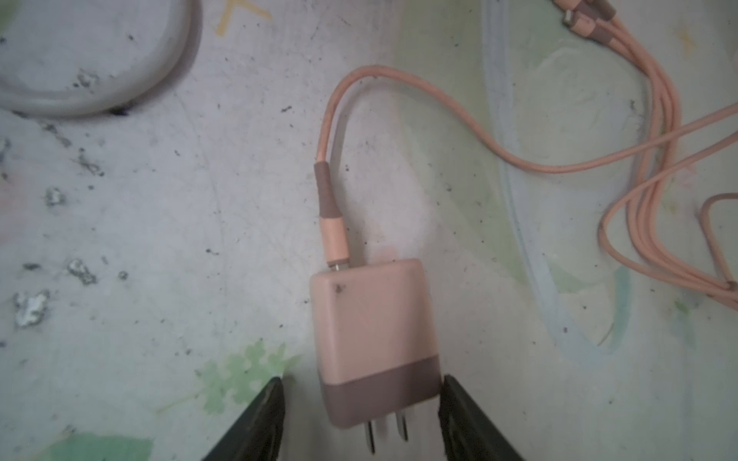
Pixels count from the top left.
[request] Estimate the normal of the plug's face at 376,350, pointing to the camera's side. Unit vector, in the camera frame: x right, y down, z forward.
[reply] (0.26, -0.14, -0.96)
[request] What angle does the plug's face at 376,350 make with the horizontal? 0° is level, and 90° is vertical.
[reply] 3 degrees.
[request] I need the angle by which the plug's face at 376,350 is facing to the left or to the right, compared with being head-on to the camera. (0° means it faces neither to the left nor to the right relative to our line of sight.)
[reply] To the right by 17 degrees.
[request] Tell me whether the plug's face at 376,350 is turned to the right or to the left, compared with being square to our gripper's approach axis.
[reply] To the right.
